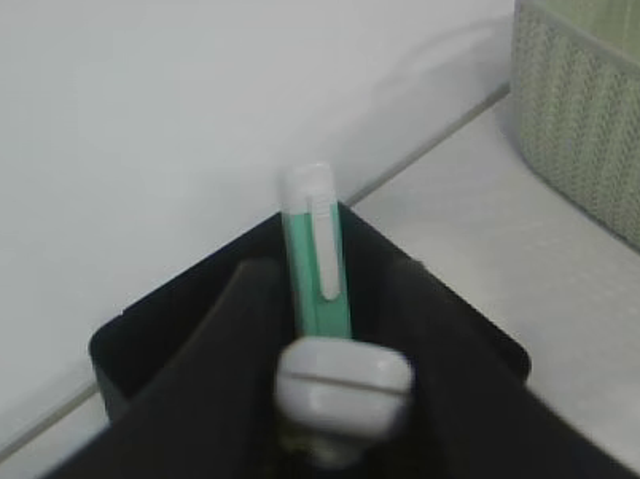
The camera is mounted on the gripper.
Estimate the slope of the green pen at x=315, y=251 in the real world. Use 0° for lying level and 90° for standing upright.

53°

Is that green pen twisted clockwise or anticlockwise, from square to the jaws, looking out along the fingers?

anticlockwise

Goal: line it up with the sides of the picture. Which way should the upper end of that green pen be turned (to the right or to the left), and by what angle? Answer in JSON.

{"turn": "right", "degrees": 8}

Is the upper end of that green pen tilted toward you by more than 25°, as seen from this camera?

no

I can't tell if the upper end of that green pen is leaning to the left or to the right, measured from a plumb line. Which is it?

left

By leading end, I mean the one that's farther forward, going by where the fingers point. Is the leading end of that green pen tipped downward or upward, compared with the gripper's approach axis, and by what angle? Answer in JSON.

{"direction": "up", "degrees": 74}

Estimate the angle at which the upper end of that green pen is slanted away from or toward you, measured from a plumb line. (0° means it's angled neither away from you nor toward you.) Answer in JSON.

{"direction": "away", "degrees": 36}

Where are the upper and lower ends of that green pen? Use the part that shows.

x=303, y=165 and x=327, y=341

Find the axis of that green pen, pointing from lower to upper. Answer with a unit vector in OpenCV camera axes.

(-0.13, -0.96, -0.25)

